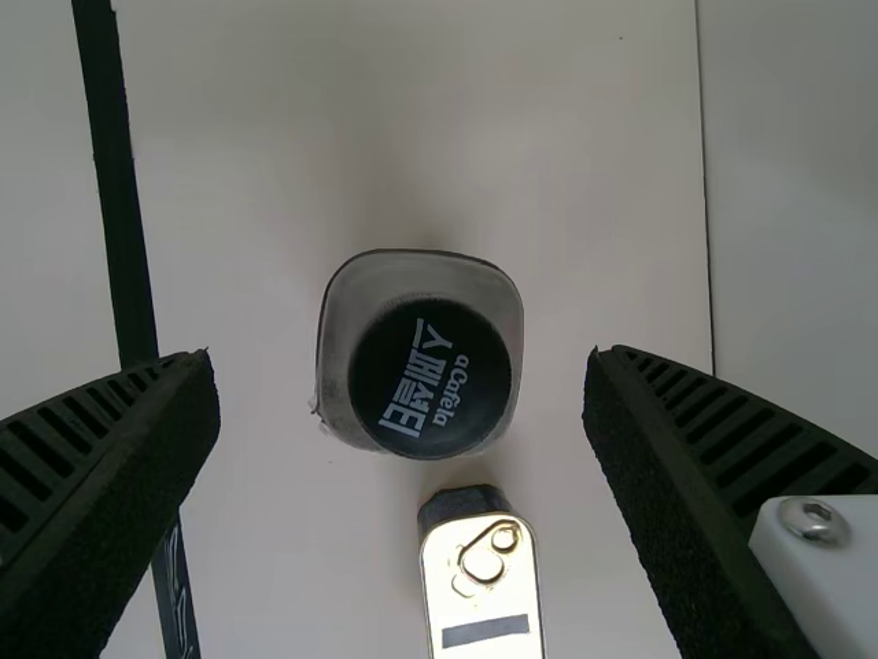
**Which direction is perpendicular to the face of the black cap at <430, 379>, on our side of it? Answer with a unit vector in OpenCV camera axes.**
[0.08, 0.06, -1.00]

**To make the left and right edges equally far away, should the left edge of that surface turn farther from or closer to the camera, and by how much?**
turn it 4 degrees farther from the camera

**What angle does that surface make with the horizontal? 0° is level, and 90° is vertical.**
1 degree

